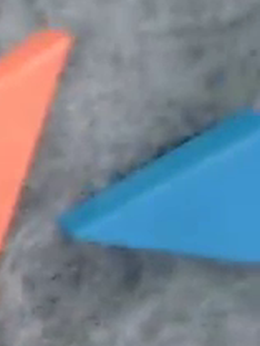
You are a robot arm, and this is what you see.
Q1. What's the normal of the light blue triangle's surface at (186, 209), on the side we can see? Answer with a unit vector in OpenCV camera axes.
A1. [0.40, 0.33, -0.85]

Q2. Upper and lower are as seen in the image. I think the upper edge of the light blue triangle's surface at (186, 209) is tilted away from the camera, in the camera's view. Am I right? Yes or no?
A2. No

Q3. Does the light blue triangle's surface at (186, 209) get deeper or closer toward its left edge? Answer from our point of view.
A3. Closer

